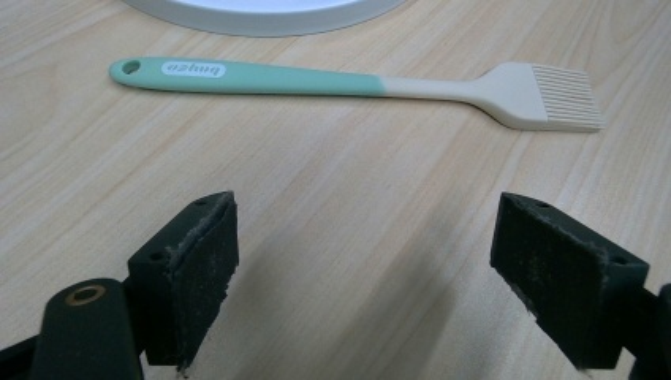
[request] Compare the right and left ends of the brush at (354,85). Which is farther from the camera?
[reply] the right end
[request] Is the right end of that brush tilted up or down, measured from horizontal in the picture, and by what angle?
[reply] down by 4 degrees
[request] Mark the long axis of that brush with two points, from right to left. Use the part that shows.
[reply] (609,102) and (110,70)
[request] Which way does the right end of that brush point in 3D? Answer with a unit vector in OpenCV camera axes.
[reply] x=1.00, y=0.04, z=0.07
